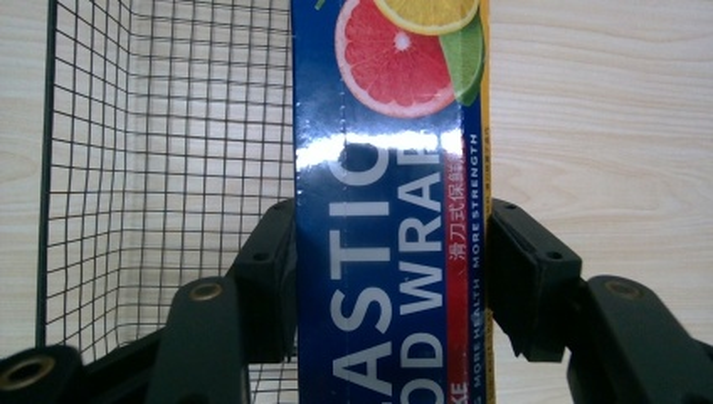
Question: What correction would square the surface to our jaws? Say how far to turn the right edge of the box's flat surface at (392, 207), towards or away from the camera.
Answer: Turn it away from the camera by 1°.

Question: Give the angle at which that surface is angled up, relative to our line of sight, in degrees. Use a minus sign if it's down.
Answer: 0

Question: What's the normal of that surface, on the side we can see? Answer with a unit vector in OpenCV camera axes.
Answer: x=-0.01, y=-0.02, z=-1.00

